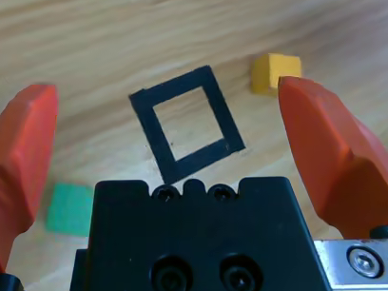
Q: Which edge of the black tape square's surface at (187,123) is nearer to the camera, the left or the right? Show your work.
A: Normal (right, down, forward): [0.34, -0.06, -0.94]
Result: left
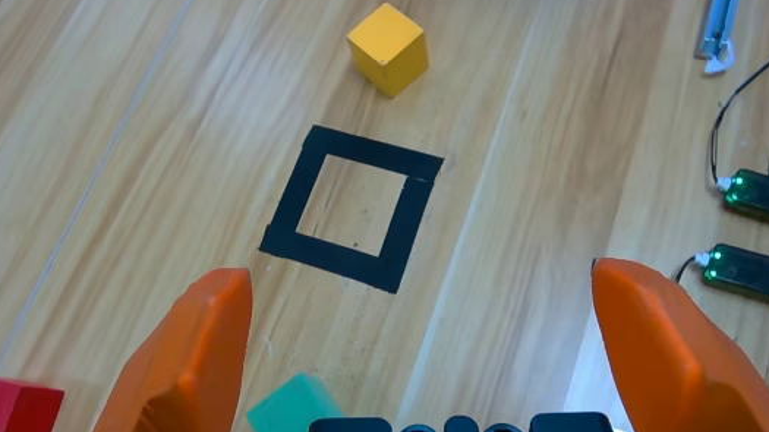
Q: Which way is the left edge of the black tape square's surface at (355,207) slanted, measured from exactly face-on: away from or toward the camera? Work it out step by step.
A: Normal (right, down, forward): [-0.17, -0.37, -0.92]
Result: away
